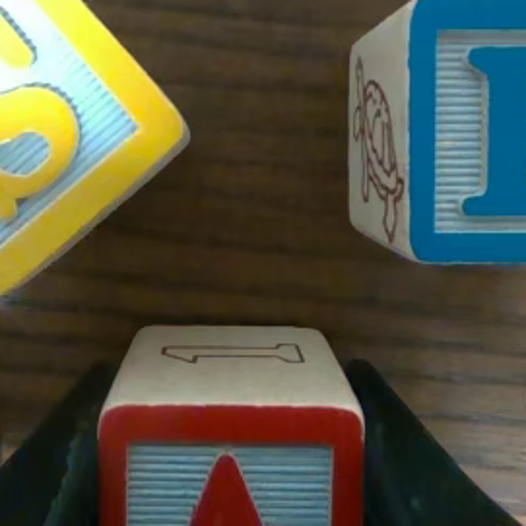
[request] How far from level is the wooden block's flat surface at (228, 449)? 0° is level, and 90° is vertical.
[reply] 1°
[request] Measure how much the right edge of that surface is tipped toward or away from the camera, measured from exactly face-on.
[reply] 0°
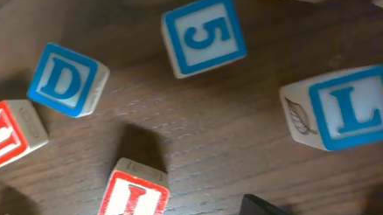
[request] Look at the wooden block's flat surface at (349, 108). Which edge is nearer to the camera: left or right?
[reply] left
